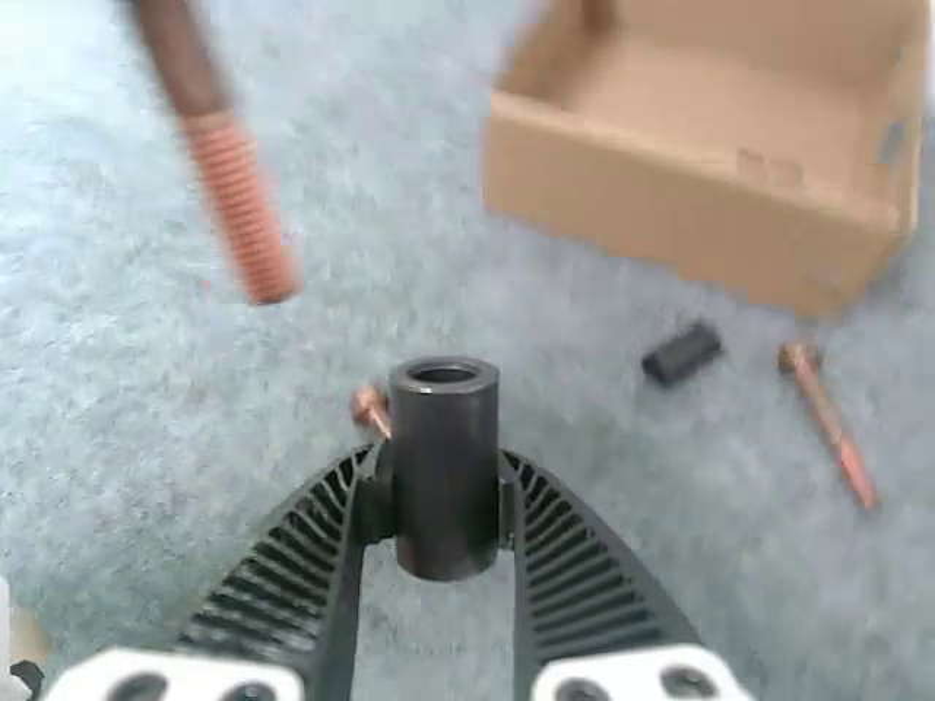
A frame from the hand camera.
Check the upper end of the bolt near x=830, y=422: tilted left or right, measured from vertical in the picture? left
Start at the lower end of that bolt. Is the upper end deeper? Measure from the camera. yep
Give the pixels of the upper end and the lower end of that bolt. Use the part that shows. x=789, y=342 and x=873, y=508
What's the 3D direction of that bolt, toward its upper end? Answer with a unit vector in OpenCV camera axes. [-0.21, -0.86, 0.46]
